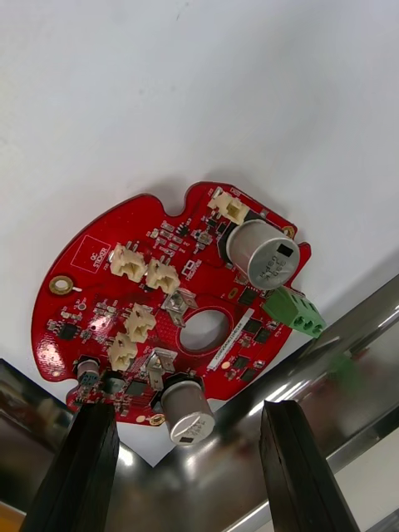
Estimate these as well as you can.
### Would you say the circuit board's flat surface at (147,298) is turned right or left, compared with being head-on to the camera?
right

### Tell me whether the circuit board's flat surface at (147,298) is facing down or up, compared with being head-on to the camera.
down

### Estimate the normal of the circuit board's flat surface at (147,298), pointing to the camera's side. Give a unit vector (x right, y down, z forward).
[0.34, 0.45, -0.82]

